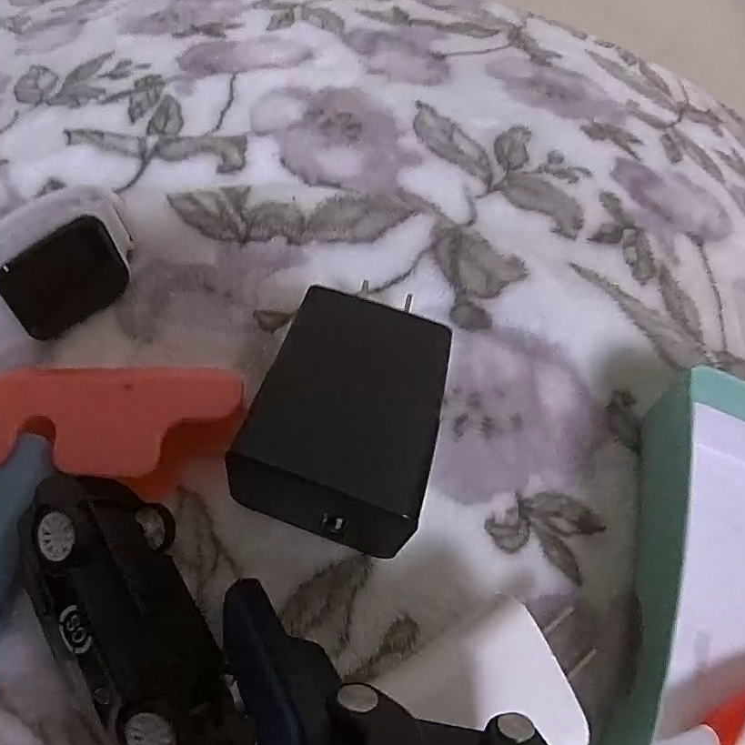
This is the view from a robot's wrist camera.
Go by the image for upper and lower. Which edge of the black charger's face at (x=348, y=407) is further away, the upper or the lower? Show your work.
Normal (right, down, forward): x=0.17, y=-0.57, z=-0.80
Result: Upper.
